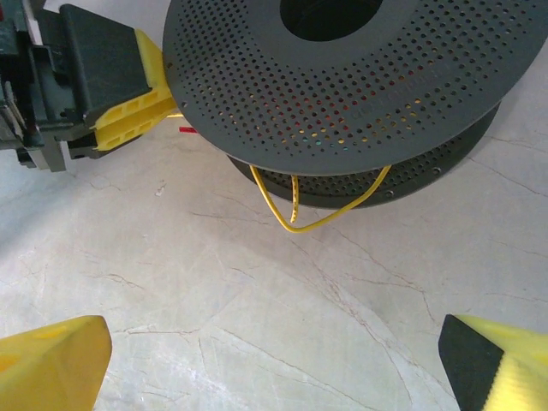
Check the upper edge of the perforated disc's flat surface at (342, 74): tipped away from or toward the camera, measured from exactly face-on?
Away from the camera

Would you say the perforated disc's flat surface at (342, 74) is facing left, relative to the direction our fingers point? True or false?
True

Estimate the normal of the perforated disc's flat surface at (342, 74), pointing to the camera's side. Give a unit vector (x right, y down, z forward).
[-0.26, -0.24, -0.94]

